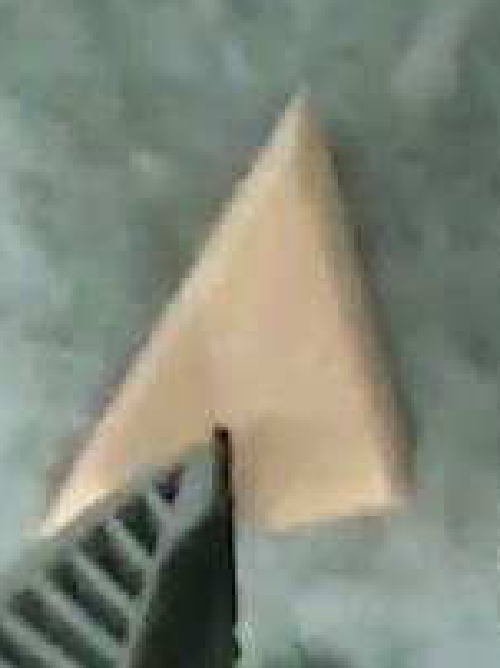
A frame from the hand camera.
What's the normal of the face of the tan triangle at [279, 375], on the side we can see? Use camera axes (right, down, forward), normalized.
x=-0.26, y=0.29, z=-0.92
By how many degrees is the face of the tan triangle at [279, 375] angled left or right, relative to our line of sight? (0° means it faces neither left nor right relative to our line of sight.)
left by 15°
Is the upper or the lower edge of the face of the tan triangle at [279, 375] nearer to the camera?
upper
